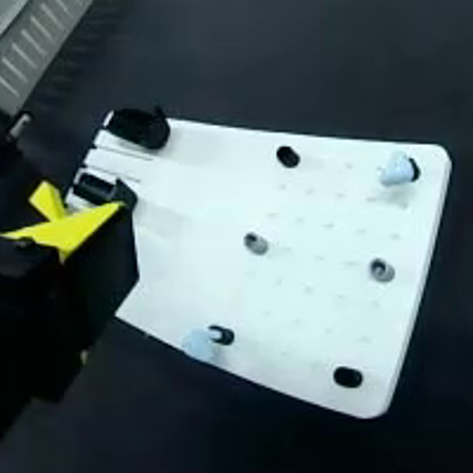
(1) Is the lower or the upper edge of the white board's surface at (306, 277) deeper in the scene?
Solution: upper
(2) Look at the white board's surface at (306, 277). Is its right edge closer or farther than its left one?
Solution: closer
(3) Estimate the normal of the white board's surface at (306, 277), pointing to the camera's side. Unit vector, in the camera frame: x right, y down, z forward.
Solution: x=-0.50, y=-0.33, z=-0.80
